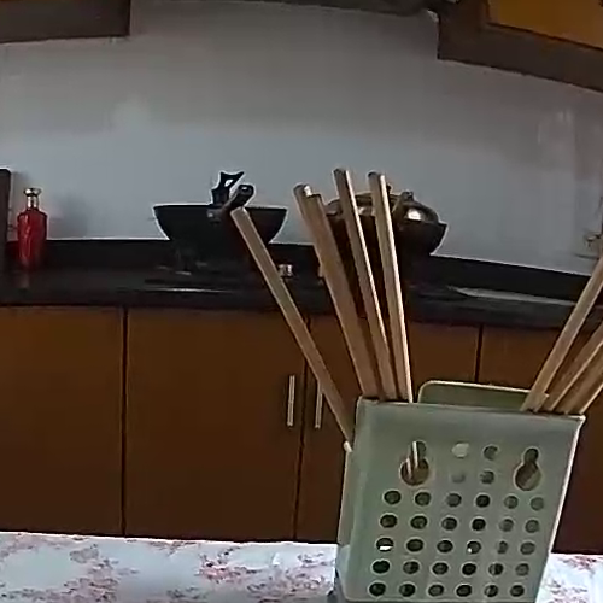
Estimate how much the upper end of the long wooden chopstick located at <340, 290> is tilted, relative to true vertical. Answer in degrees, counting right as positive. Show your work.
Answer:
Ends: upper <303, 184>; lower <374, 398>
Axis, lower to upper (right, down, forward): x=-0.30, y=-0.86, z=-0.41
Up: x=0.07, y=-1.00, z=-0.06
Result: -22
